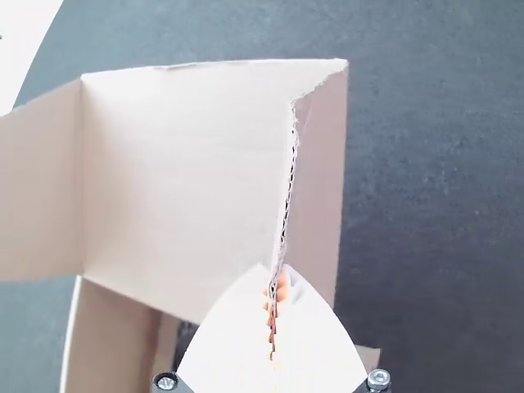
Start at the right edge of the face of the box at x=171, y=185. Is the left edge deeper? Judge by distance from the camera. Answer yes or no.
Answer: Yes
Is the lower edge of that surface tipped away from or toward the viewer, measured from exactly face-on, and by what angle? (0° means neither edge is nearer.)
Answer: 5° away
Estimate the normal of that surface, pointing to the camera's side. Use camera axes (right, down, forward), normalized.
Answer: [-0.47, 0.08, -0.88]
